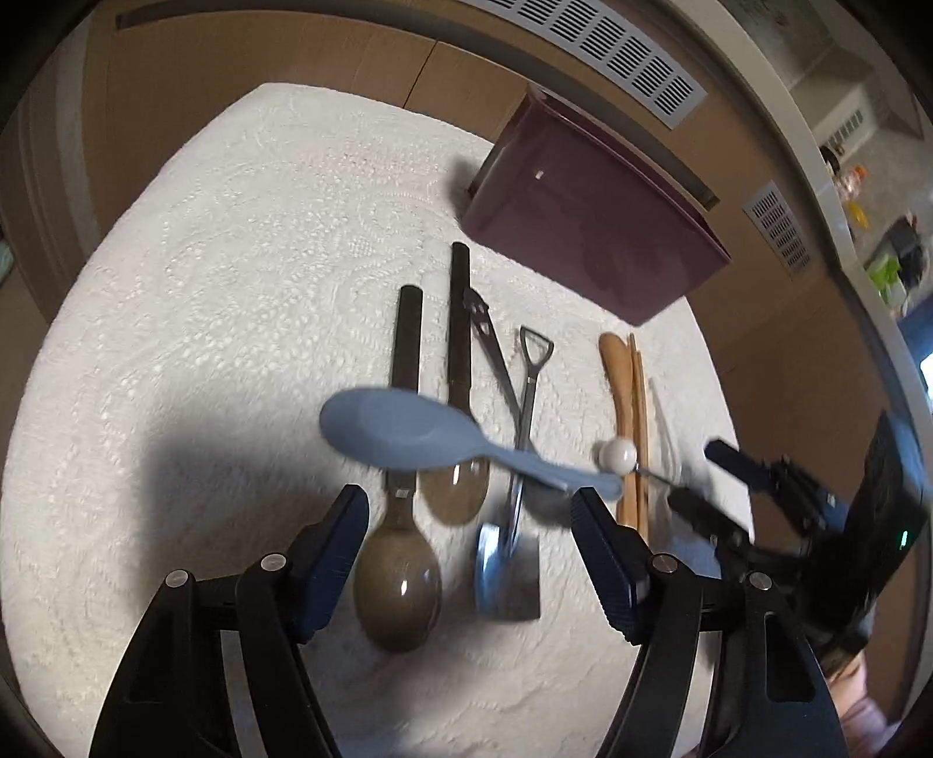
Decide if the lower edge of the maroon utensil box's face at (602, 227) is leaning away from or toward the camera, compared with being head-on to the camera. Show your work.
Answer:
Normal (right, down, forward): (-0.09, 0.84, -0.53)
Result: away from the camera
